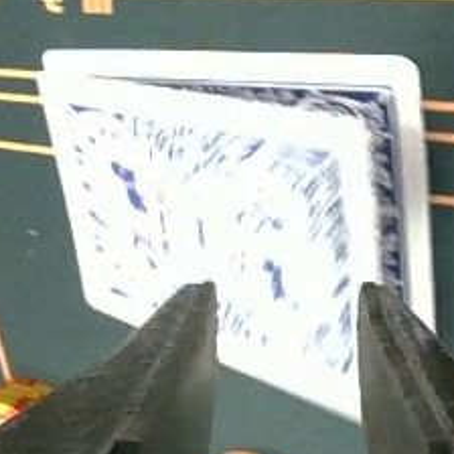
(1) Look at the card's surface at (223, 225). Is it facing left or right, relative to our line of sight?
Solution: Left.
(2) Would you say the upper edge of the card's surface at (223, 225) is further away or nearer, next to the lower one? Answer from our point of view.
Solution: Nearer.
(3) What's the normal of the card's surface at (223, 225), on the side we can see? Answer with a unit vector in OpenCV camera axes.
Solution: (-0.52, 0.44, -0.73)
